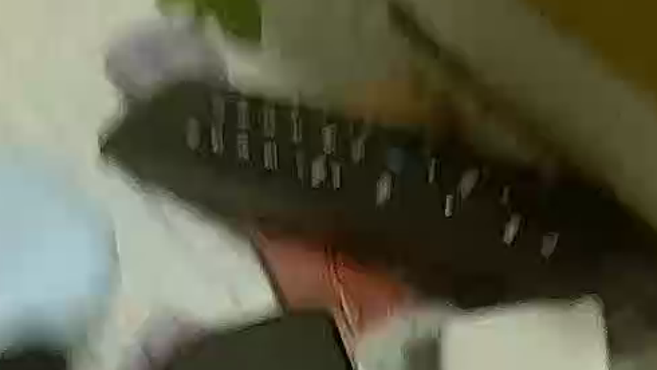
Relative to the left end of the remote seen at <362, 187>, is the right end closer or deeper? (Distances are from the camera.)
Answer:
Closer.
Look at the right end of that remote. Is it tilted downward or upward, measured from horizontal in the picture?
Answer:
Downward.
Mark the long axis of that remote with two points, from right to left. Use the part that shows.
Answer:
<616, 268> and <109, 118>
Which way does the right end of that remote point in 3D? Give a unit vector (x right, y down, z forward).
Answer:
x=0.84, y=0.26, z=-0.48
